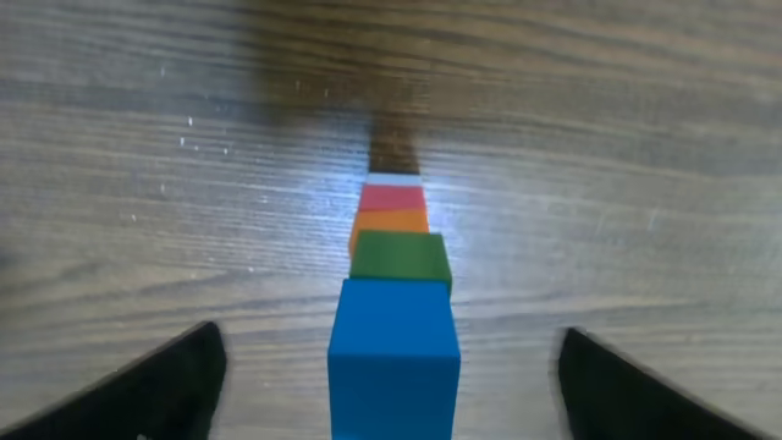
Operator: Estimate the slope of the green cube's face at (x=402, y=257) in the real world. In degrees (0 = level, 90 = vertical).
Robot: 84°
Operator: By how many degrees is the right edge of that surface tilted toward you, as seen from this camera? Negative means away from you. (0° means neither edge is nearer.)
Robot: -5
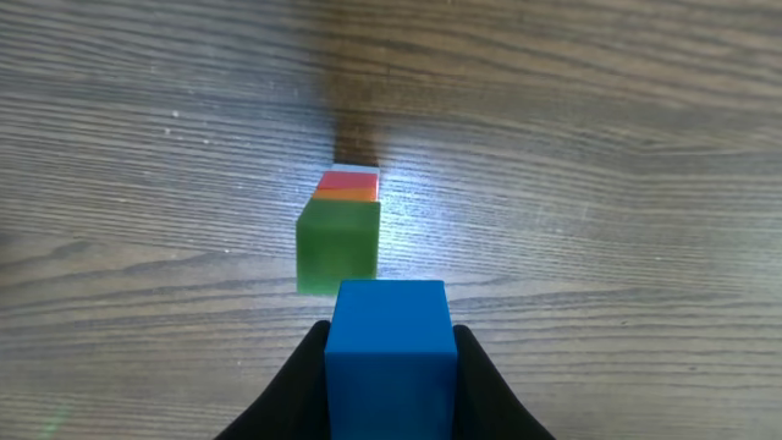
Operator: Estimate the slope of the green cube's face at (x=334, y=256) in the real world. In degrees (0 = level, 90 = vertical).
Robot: 2°
